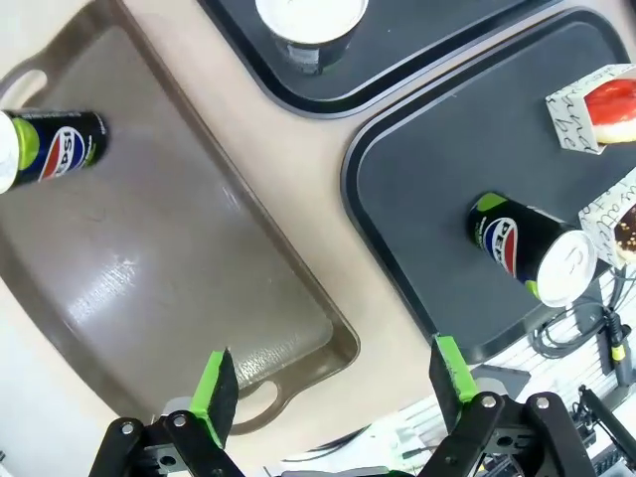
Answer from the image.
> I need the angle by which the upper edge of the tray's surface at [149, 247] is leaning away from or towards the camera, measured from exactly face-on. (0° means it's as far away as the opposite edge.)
22 deg towards
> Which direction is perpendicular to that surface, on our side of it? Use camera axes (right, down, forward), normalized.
x=0.02, y=0.32, z=-0.95
